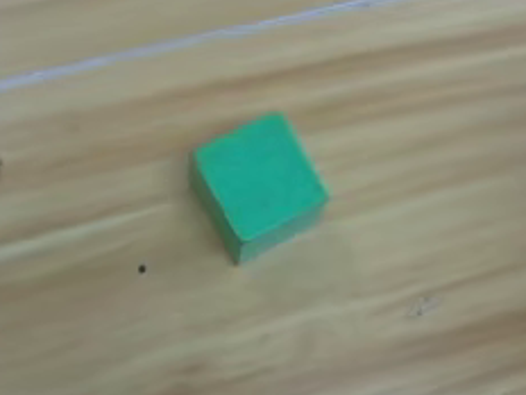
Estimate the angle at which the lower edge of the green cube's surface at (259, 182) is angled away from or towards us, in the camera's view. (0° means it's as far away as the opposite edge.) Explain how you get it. Normal (right, down, forward): x=0.06, y=-0.29, z=-0.96
Result: Towards us by 18 degrees.
